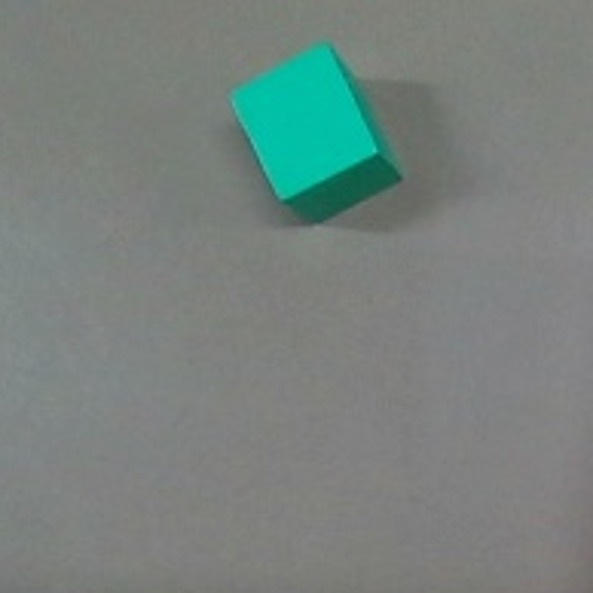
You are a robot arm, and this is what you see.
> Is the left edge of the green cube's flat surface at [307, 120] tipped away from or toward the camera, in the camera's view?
away from the camera
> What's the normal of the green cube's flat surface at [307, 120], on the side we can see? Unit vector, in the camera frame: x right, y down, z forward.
x=-0.28, y=-0.05, z=-0.96
